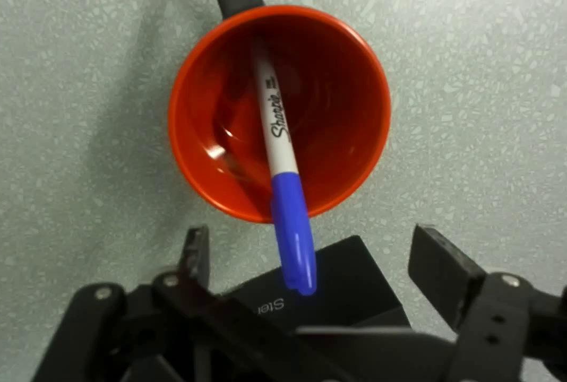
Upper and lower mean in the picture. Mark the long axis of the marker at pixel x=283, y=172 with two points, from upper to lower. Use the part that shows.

x=262, y=46 and x=303, y=296

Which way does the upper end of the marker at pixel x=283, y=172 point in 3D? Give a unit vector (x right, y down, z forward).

x=-0.14, y=-0.89, z=0.44

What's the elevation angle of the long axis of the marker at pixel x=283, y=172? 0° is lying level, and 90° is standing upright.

50°

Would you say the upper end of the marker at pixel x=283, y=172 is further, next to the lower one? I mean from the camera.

yep

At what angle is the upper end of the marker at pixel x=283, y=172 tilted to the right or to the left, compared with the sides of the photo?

left by 9°

